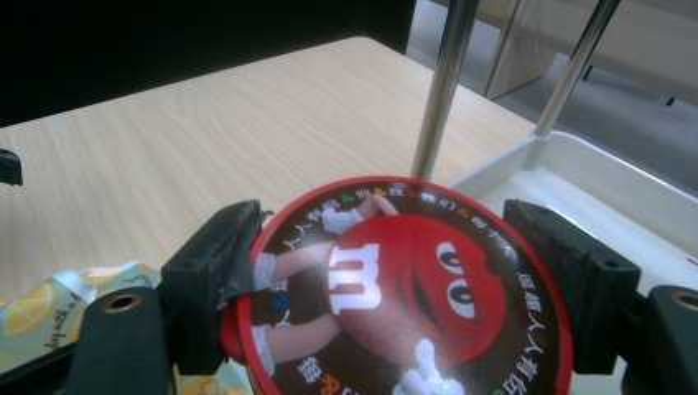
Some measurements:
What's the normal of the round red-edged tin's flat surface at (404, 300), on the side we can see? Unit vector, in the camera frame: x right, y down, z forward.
[0.08, -0.65, -0.76]
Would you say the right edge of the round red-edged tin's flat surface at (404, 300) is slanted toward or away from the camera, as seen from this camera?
away
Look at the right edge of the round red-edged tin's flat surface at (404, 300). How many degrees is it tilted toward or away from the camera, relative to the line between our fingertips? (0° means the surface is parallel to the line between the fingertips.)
away by 4°
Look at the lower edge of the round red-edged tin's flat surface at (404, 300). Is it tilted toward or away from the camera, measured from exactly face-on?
toward
